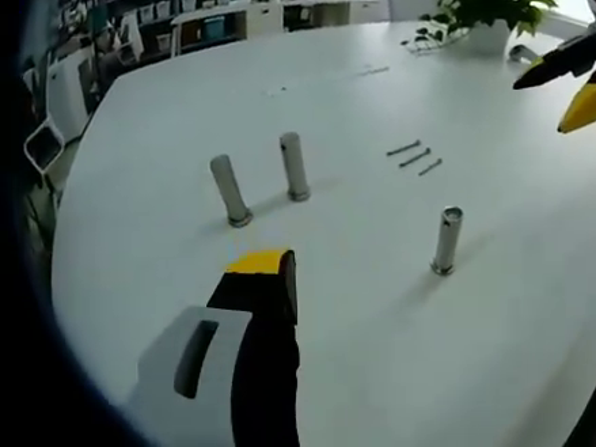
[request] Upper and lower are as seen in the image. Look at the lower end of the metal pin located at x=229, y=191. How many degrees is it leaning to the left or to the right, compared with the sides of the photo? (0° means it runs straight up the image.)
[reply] right by 20 degrees
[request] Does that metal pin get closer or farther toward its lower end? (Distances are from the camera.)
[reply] farther
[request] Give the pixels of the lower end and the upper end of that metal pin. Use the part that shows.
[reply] x=243, y=225 and x=217, y=155
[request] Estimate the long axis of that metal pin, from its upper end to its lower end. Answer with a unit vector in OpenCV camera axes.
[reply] x=0.20, y=0.69, z=0.69
